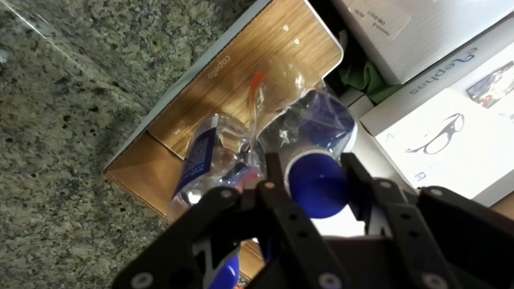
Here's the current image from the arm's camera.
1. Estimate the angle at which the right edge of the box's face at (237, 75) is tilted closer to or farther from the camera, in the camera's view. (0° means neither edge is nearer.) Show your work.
Normal (right, down, forward): (0.09, 0.44, -0.89)
Result: 1° farther from the camera
